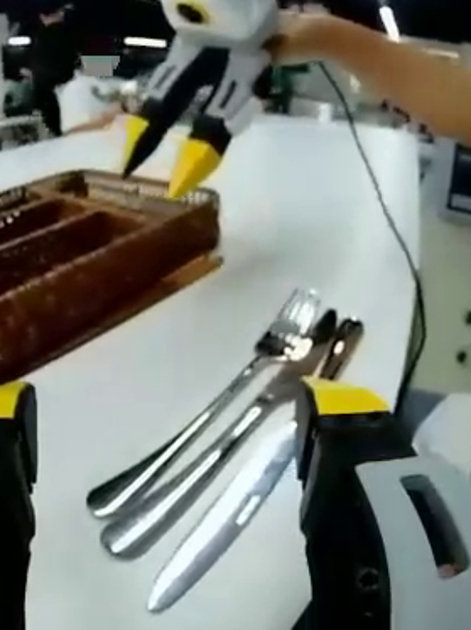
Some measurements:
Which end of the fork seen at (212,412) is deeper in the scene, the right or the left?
right

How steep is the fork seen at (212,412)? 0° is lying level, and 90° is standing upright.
0 degrees

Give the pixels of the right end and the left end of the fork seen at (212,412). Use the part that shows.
(318,294) and (92,512)

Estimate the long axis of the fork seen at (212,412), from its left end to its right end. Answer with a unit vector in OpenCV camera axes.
x=0.55, y=-0.47, z=0.69

